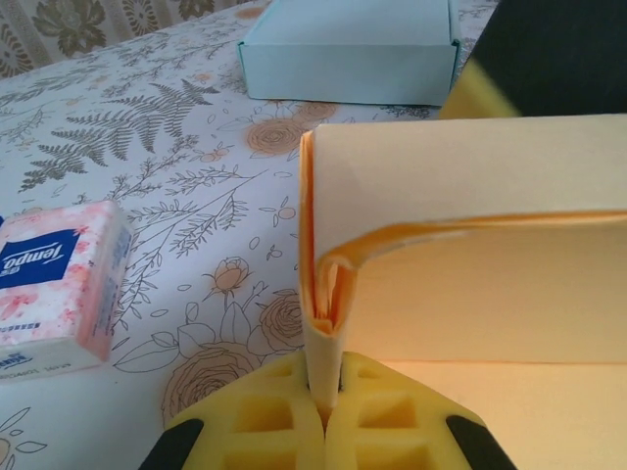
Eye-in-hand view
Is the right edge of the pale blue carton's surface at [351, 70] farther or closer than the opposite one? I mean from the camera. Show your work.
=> Normal (right, down, forward): [-0.22, 0.68, -0.70]
Result: Closer.
